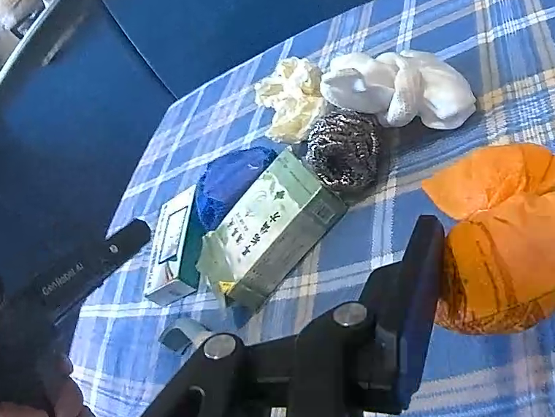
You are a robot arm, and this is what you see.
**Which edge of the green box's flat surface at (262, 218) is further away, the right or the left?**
left

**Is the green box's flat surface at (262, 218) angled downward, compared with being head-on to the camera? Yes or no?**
no

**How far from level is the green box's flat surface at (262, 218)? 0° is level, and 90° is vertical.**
4°

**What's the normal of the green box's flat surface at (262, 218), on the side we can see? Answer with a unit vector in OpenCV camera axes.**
[-0.67, -0.49, -0.56]

